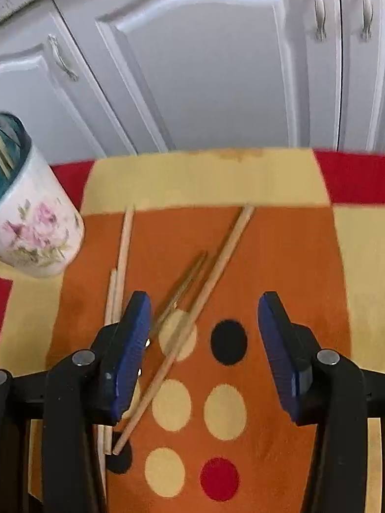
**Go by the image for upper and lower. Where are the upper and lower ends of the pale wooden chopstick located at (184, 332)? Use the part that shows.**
(250, 205) and (114, 454)

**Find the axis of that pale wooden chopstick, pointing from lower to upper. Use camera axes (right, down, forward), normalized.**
x=0.47, y=-0.84, z=0.27

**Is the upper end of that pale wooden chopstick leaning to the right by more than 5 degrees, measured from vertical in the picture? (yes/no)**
Yes

